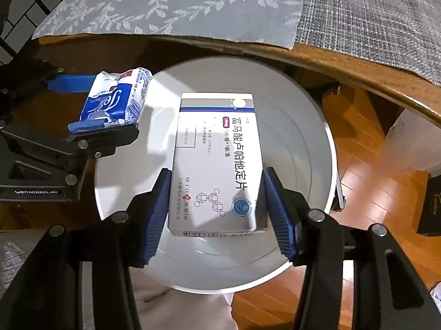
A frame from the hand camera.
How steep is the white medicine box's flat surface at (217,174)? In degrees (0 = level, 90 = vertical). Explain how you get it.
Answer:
Normal (right, down, forward): x=0.01, y=-0.44, z=-0.90
Up: x=-0.18, y=-0.24, z=-0.95
Result: 16°.
